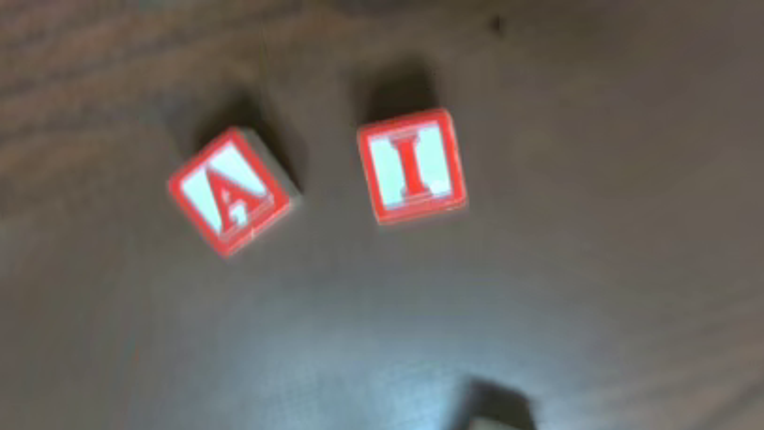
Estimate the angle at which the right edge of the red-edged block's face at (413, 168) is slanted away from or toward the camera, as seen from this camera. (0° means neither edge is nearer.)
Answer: Away from the camera by 3°
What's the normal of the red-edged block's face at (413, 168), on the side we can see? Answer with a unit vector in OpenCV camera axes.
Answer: x=0.00, y=0.12, z=-0.99
